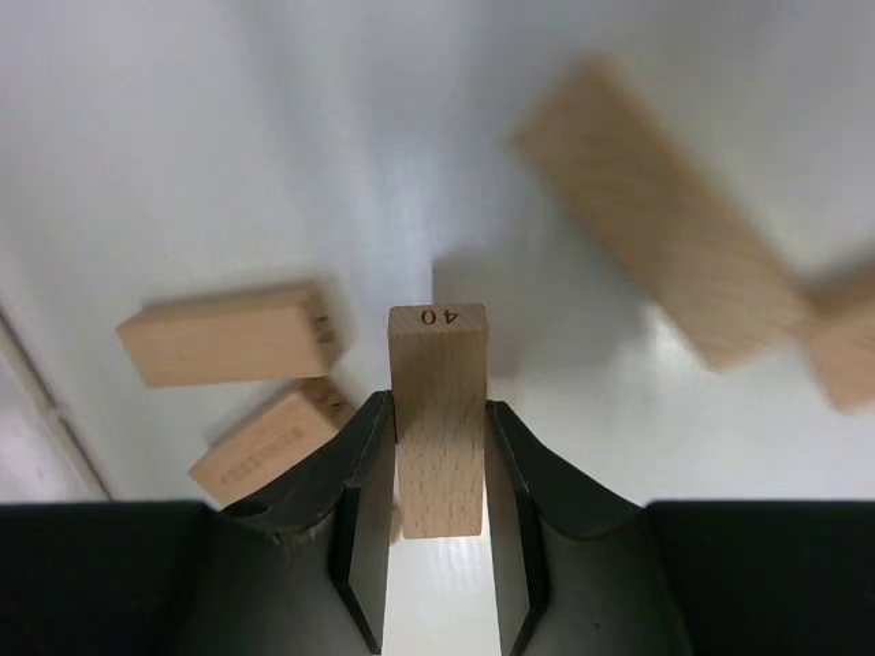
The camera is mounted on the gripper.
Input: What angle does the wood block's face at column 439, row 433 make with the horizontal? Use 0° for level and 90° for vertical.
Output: 18°.
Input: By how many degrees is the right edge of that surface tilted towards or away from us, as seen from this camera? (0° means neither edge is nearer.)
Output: 2° away from us.
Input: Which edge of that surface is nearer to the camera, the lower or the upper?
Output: The upper edge.
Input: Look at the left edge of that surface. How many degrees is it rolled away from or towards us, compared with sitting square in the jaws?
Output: 2° towards us.
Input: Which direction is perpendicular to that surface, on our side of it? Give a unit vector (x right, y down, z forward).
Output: [0.02, 0.47, -0.88]
